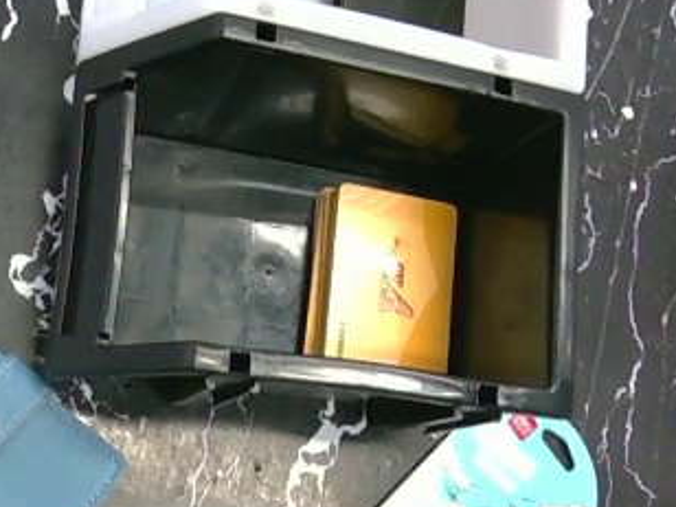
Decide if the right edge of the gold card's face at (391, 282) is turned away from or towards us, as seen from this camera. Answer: away from us
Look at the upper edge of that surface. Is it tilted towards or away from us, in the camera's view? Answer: away from us
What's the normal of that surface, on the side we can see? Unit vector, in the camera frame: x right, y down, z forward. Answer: [0.41, -0.28, -0.87]
